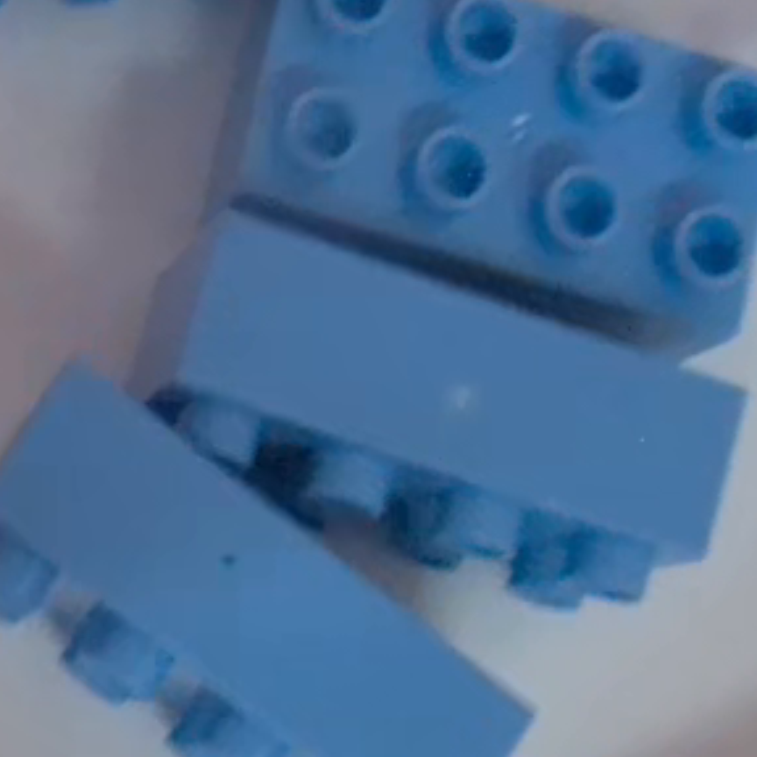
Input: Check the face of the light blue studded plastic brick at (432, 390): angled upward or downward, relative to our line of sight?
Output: upward
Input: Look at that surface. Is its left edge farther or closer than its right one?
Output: closer
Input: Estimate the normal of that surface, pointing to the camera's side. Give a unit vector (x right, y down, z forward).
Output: [0.33, -0.18, -0.93]
